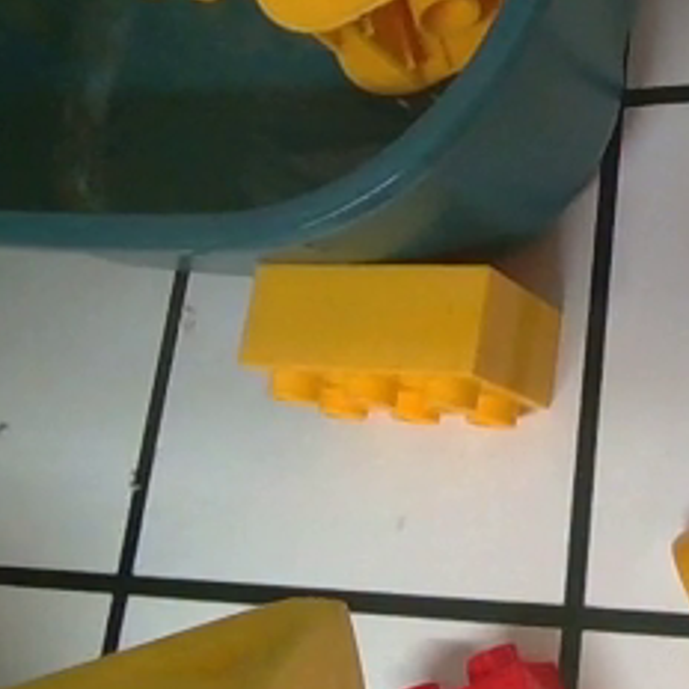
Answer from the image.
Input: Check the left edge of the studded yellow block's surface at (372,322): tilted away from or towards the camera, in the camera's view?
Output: Away
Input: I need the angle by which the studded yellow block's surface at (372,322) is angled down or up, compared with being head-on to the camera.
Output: 12 deg up
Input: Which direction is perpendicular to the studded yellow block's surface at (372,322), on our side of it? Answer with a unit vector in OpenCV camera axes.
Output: [-0.56, -0.15, -0.81]
